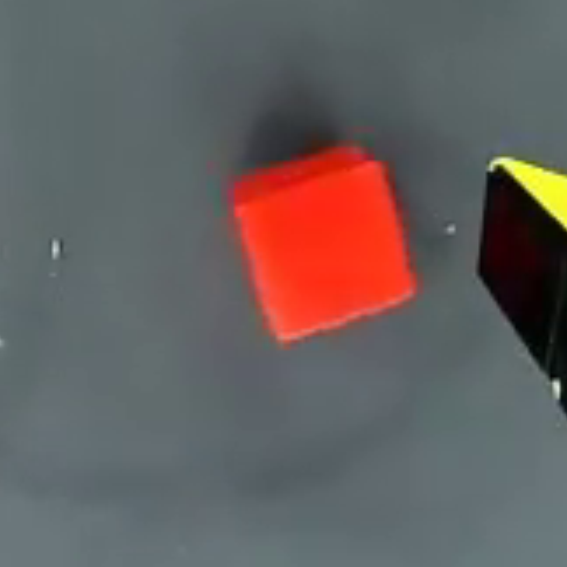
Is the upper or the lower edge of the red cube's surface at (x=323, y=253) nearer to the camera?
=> upper
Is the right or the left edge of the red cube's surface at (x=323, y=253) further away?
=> right
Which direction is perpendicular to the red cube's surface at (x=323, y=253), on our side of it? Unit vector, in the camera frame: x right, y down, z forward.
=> (0.14, 0.28, -0.95)
